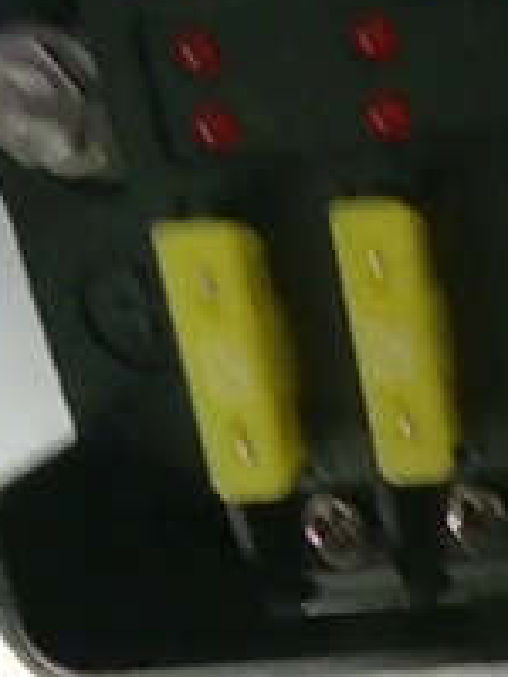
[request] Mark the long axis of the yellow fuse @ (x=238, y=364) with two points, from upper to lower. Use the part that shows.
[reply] (x=199, y=218) and (x=275, y=499)
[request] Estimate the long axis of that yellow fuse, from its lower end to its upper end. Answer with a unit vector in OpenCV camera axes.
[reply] [-0.20, -0.98, -0.04]
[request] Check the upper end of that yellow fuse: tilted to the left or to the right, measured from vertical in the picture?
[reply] Left.
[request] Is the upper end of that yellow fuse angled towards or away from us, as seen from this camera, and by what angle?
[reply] 3° towards.
